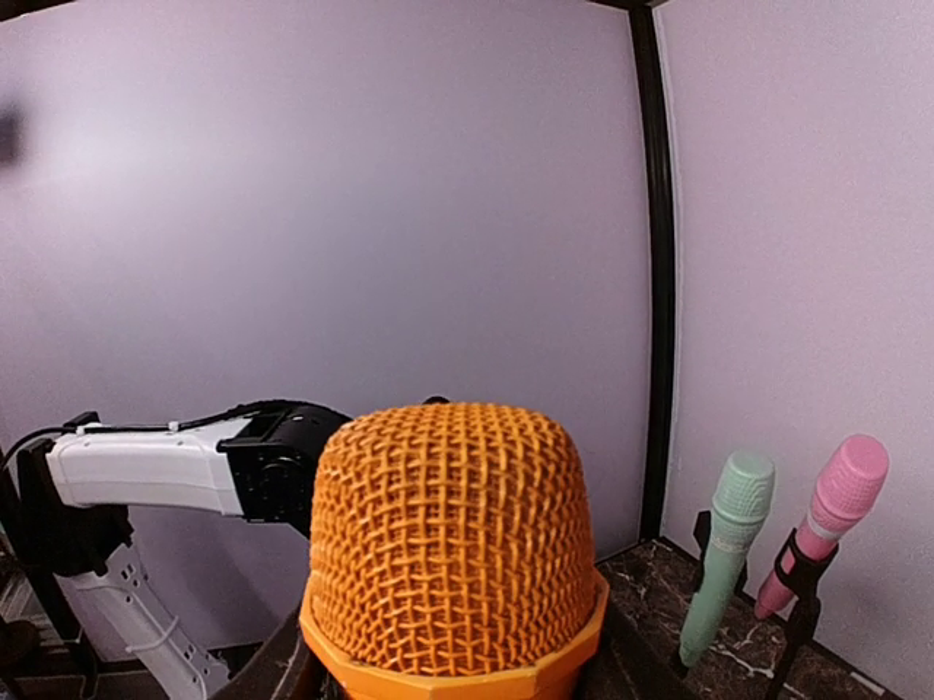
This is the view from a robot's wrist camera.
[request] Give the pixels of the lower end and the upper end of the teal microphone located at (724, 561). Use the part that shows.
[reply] (684, 666) and (754, 453)
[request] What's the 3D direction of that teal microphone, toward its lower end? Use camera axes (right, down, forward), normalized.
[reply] x=0.08, y=0.93, z=0.37
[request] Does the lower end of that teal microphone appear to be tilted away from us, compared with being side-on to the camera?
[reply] yes
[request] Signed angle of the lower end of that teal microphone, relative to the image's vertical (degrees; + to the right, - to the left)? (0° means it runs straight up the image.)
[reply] -18
